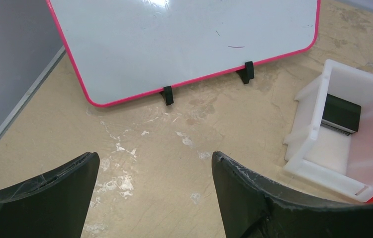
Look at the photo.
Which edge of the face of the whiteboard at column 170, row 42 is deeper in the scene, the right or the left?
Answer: right
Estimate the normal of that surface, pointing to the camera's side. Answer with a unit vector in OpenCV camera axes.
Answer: x=0.26, y=0.40, z=-0.88
